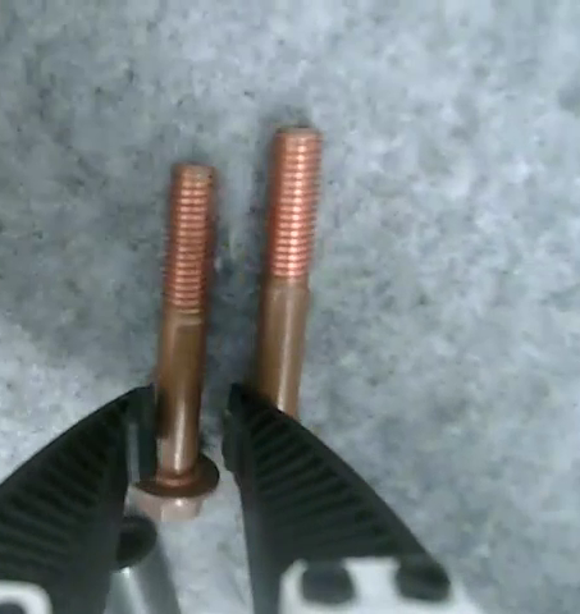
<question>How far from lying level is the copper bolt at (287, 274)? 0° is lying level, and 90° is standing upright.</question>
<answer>1°</answer>
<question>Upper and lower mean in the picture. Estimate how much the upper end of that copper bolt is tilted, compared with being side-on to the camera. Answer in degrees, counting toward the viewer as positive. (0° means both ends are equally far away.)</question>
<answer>17</answer>
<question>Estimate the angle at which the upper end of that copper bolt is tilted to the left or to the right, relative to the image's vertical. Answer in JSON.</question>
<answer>{"direction": "right", "degrees": 5}</answer>
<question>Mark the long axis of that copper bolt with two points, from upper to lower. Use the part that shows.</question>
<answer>(301, 128) and (274, 414)</answer>
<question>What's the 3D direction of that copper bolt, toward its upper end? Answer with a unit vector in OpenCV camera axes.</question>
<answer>[0.09, -0.94, -0.34]</answer>
